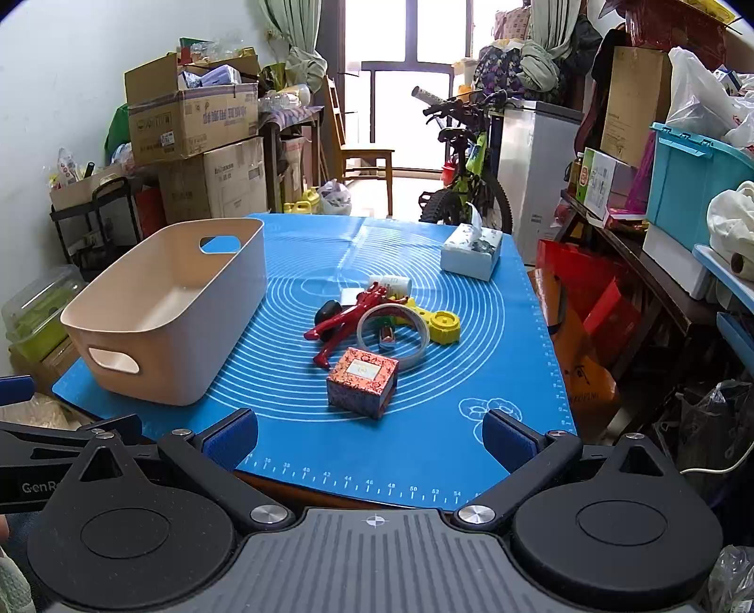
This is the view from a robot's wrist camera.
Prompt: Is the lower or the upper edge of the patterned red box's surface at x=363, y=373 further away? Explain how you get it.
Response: Normal (right, down, forward): (0.00, -0.83, -0.56)
Result: upper

